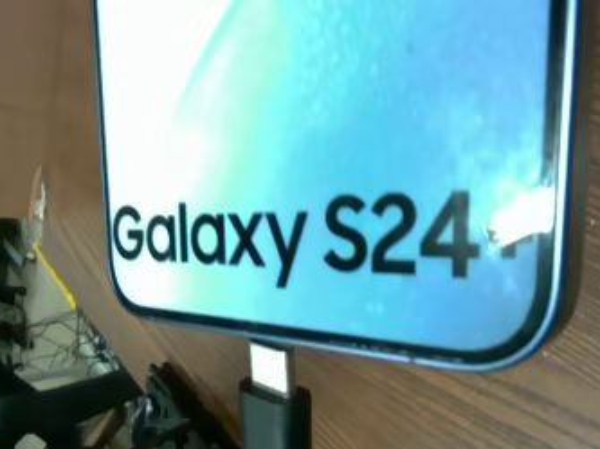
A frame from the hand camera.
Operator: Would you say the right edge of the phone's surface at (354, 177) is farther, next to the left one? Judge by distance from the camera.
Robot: No.
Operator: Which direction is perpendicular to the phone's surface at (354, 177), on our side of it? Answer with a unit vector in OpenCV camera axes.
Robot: [-0.57, 0.00, -0.82]
